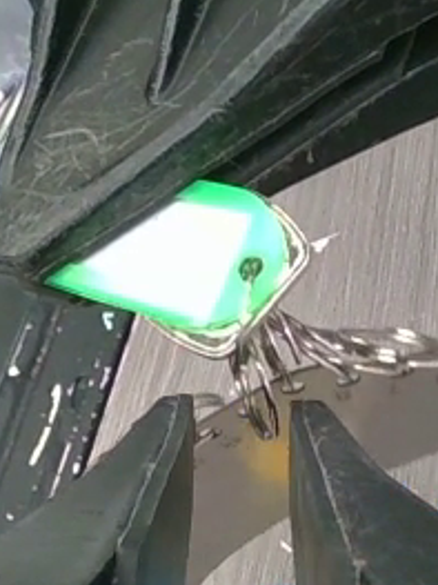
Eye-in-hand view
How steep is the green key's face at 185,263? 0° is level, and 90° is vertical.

20 degrees

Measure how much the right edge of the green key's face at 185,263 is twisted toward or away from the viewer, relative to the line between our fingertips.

20 degrees toward

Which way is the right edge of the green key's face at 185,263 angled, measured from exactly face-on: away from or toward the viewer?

toward

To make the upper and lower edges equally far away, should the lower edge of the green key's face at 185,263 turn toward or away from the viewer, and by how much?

turn it 24 degrees away from the viewer

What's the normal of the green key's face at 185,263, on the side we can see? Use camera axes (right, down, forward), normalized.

x=-0.37, y=-0.34, z=-0.86

